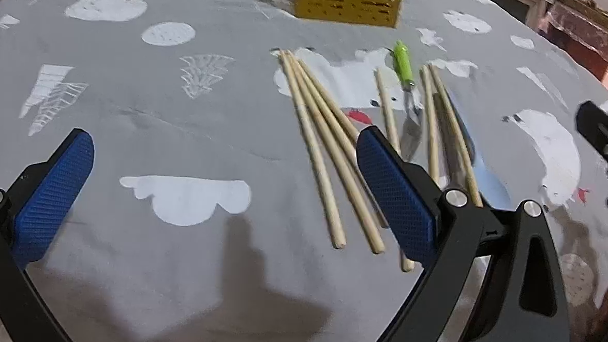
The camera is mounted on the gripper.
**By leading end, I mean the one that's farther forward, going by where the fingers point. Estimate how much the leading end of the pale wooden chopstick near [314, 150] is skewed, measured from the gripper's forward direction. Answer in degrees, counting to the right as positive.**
0

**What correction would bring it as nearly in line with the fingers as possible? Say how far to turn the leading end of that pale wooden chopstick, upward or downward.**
Turn it 11 degrees down

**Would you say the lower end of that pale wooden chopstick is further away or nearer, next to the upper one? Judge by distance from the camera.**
Nearer

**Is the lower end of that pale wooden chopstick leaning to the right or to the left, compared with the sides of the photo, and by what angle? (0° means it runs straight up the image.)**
17 degrees right

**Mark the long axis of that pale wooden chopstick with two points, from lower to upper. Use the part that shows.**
[341, 248] and [282, 50]

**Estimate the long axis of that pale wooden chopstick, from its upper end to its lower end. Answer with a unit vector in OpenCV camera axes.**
[0.20, 0.76, -0.62]

